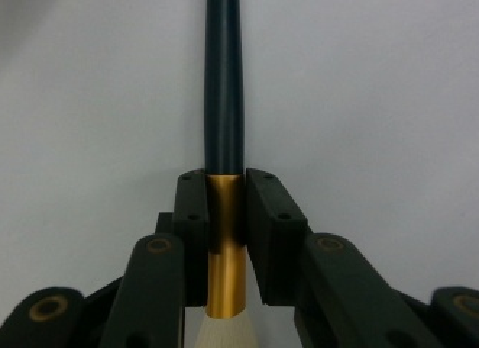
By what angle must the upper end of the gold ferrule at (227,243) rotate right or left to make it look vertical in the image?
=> 0 degrees
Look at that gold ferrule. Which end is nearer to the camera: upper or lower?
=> Upper
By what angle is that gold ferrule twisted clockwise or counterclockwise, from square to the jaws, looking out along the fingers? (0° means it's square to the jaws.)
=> 0 degrees
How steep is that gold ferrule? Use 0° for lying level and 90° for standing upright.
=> 2 degrees
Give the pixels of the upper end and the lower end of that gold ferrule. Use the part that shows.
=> (227,174) and (227,318)
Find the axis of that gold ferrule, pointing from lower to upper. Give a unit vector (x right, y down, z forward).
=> x=0.00, y=-1.00, z=-0.07
